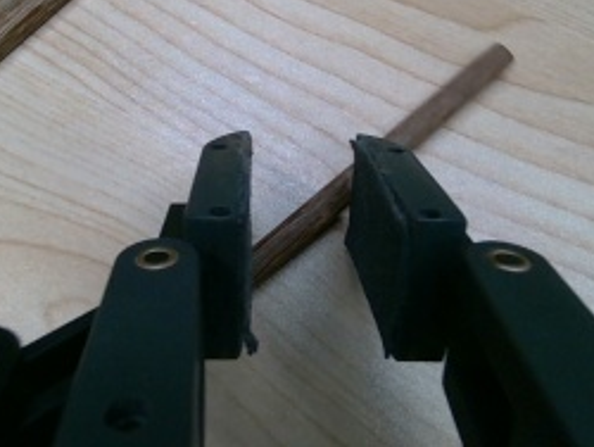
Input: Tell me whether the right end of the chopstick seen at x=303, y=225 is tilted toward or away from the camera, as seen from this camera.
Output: Away from the camera
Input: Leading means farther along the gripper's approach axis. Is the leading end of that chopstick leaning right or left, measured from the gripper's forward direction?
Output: Right
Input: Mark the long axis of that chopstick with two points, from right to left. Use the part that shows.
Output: x=359, y=174 and x=246, y=277
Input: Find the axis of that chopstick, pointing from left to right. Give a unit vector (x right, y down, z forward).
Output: [0.70, -0.63, 0.32]
